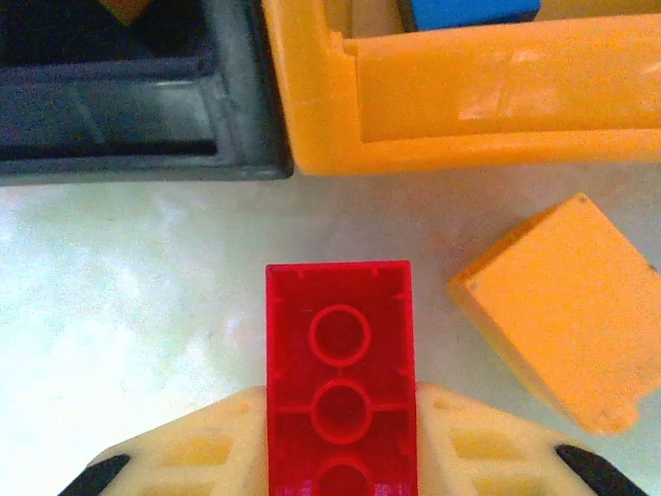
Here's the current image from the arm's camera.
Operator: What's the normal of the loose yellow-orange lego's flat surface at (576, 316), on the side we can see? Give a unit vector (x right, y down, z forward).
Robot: (-0.12, -0.10, -0.99)
